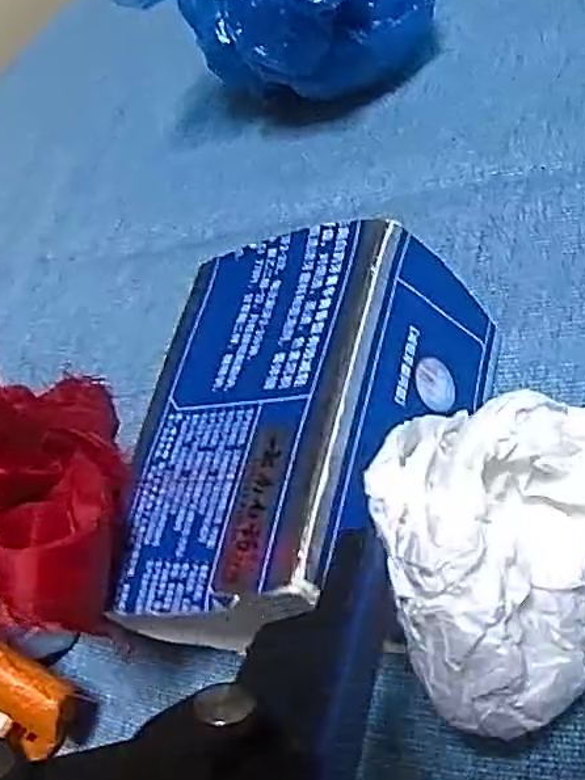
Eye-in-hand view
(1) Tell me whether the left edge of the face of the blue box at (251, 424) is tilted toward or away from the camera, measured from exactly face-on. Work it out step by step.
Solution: Normal (right, down, forward): (-0.57, -0.50, -0.65)
Result: away
